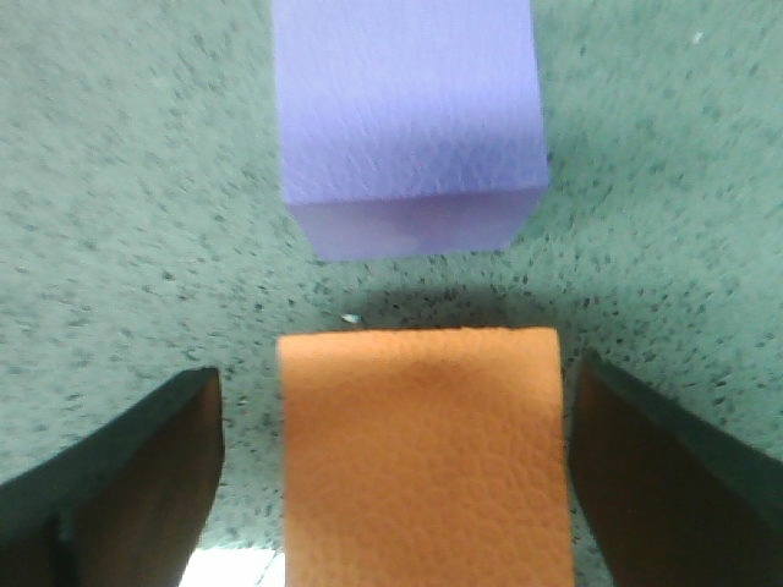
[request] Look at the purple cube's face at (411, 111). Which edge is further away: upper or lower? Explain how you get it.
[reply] Normal (right, down, forward): [-0.05, -0.12, -0.99]
Result: upper
